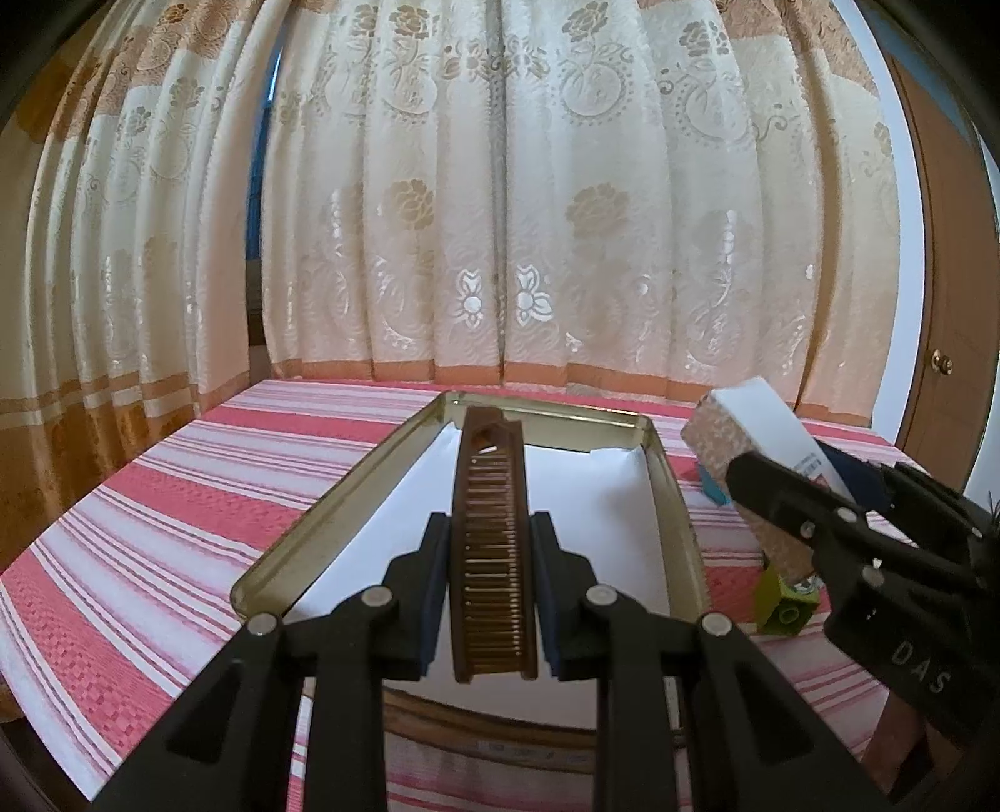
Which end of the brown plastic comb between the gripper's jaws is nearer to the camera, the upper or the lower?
lower
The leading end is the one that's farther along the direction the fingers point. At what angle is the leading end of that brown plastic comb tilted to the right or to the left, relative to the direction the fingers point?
0°
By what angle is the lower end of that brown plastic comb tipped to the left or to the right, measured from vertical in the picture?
0°
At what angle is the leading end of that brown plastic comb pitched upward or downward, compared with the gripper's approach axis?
33° up
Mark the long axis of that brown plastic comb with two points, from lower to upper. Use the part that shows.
(x=491, y=684) and (x=489, y=406)
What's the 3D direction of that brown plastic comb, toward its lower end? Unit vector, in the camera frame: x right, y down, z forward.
x=0.02, y=0.70, z=-0.71
